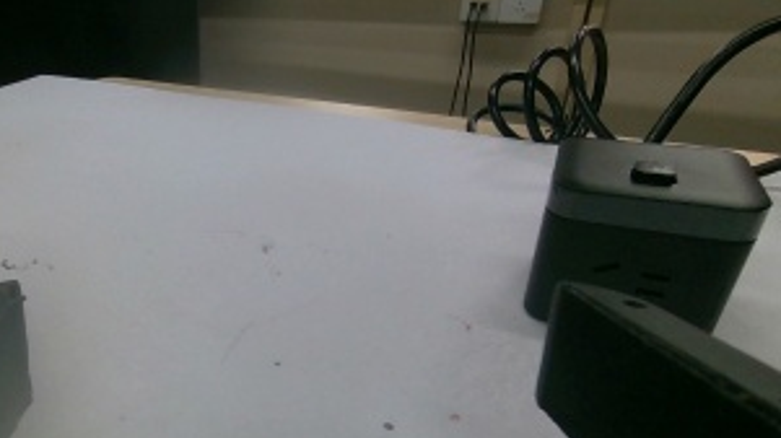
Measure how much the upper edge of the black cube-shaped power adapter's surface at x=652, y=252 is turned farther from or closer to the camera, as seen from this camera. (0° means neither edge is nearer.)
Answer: 26 deg closer.
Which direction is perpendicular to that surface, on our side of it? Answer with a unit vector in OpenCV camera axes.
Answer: x=-0.27, y=0.40, z=-0.88
